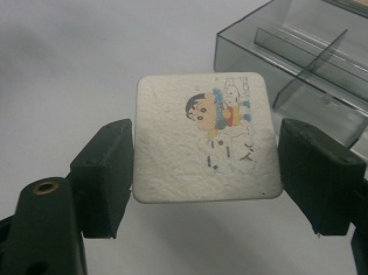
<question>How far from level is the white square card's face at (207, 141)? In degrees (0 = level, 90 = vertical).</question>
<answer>17°</answer>
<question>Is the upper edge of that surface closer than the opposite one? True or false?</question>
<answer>false</answer>
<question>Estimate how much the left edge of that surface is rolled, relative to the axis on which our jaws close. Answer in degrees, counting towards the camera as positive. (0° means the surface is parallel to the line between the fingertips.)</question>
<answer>-1</answer>
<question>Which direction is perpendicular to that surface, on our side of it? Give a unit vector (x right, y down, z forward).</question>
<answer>[-0.02, -0.32, -0.95]</answer>
